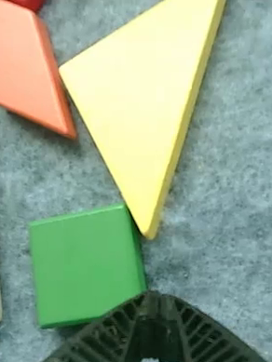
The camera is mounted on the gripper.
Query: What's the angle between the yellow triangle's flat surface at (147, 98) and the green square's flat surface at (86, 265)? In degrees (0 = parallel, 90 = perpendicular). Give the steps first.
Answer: Normal (right, down, forward): x=-0.32, y=-0.25, z=-0.92
Other normal: x=-0.30, y=-0.26, z=-0.92
Result: 1 degree
